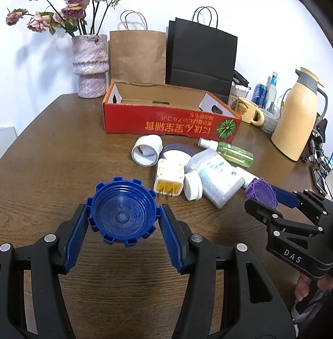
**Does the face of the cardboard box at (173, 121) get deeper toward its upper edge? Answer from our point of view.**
No

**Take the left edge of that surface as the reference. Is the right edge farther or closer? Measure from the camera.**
Farther

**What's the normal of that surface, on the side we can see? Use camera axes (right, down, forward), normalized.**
(0.16, 0.72, -0.67)

